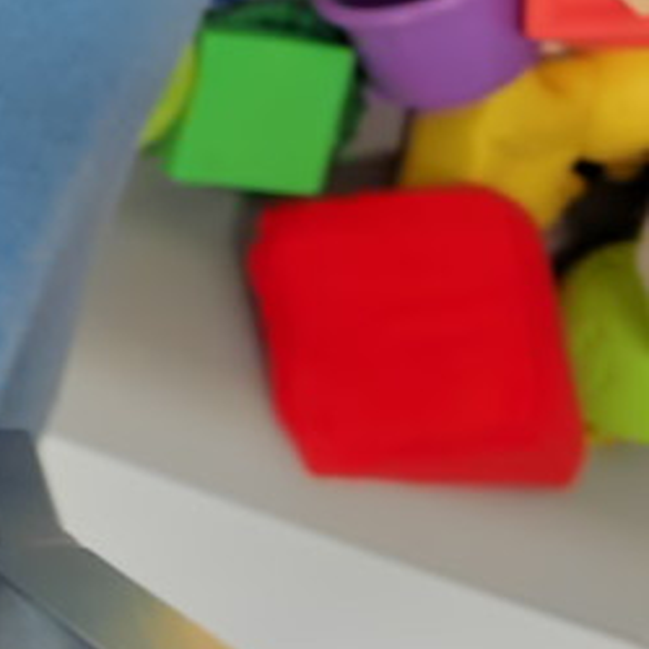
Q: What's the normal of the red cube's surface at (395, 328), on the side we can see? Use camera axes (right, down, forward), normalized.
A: (-0.08, -0.16, -0.98)
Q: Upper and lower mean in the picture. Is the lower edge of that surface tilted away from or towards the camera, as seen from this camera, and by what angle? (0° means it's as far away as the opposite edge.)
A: Towards by 9 deg.
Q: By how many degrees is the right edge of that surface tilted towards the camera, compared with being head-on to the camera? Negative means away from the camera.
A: 2
